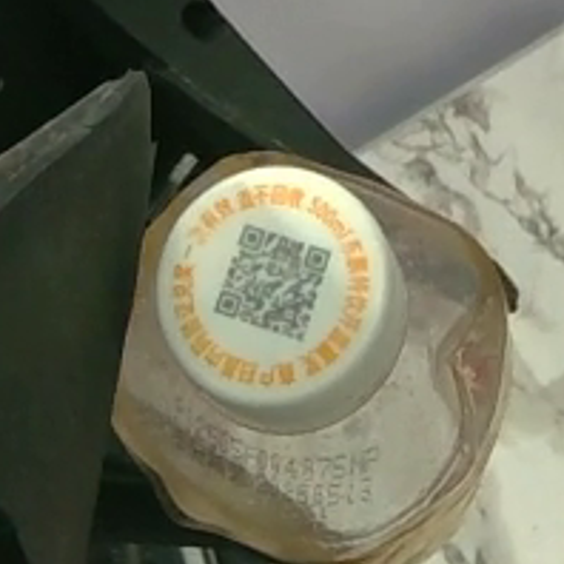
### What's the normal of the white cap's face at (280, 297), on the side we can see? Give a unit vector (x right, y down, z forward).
(-0.13, -0.12, -0.98)

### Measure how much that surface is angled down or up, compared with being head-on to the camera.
6 degrees up.

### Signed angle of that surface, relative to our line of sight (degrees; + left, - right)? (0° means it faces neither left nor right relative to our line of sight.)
8

